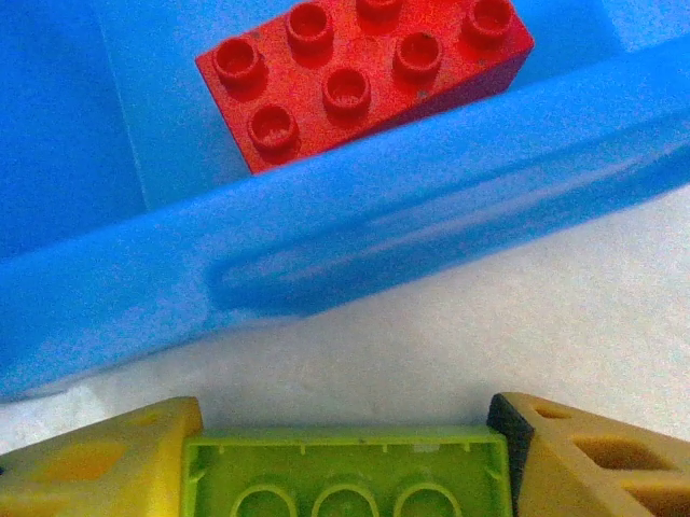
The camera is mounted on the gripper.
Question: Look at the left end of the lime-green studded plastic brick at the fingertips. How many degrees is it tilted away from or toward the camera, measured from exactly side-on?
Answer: Away by 1 degree

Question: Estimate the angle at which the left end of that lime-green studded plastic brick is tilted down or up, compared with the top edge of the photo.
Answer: Down by 1 degree

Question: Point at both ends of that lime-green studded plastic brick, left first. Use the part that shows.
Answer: (181, 472) and (509, 466)

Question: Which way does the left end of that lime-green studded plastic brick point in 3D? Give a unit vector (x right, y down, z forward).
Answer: (-1.00, 0.03, 0.01)

